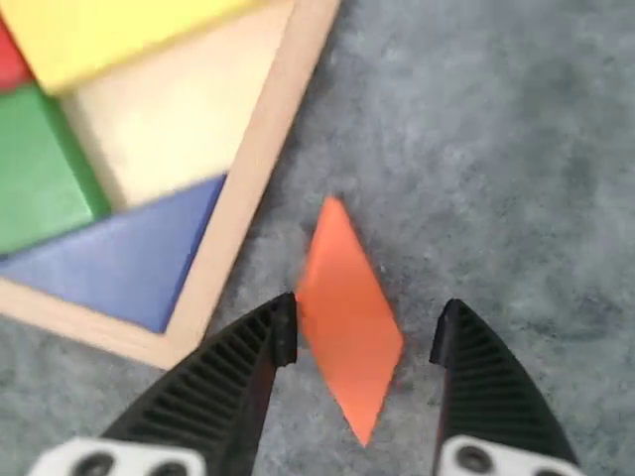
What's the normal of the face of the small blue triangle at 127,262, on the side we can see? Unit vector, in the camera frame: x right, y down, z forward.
[0.05, 0.16, -0.99]
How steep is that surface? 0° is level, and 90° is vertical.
3°
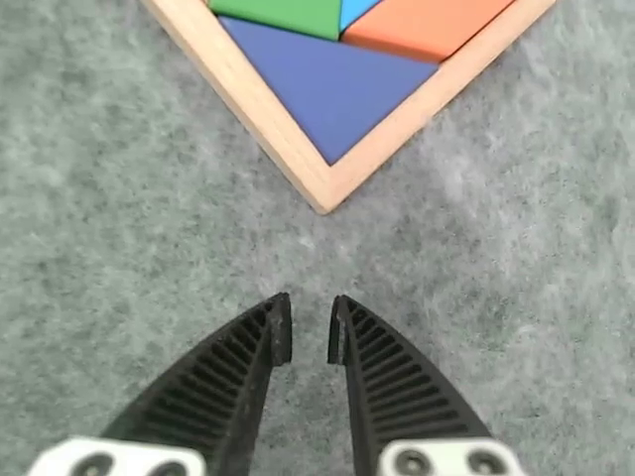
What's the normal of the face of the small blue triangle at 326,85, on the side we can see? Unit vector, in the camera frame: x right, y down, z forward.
[0.38, 0.02, -0.93]
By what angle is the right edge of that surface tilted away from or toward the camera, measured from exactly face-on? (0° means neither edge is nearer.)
24° away
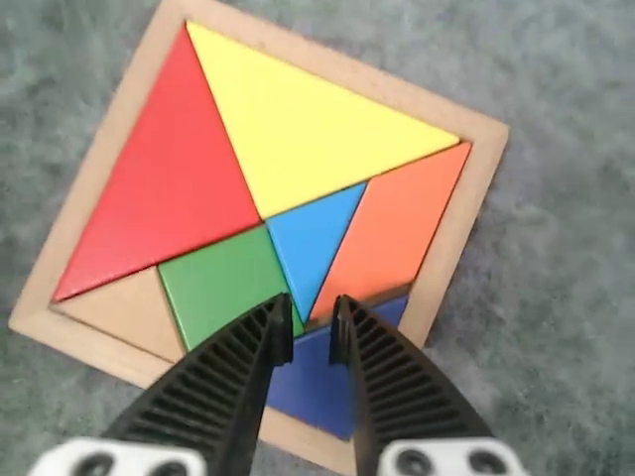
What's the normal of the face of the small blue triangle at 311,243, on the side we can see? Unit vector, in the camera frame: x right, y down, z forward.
[0.04, -0.08, -1.00]
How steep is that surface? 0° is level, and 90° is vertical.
3°
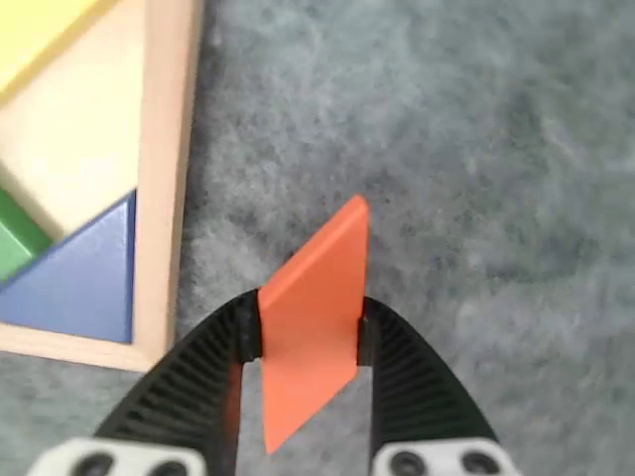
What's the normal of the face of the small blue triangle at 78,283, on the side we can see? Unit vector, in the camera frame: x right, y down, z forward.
[-0.04, 0.36, -0.93]
